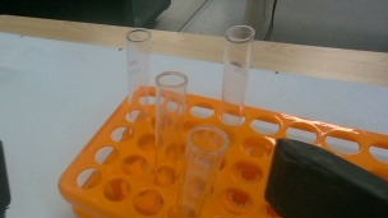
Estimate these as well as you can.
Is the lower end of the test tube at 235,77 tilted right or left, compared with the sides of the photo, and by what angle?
Left by 5°

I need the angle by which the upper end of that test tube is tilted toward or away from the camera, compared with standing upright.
Toward by 10°

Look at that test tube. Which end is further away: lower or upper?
Lower

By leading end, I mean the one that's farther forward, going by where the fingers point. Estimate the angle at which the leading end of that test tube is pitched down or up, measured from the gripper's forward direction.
Down by 51°

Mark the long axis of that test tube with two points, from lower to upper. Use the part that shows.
230,125 and 239,25

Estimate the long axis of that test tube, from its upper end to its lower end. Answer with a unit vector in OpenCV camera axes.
x=0.06, y=0.65, z=0.76

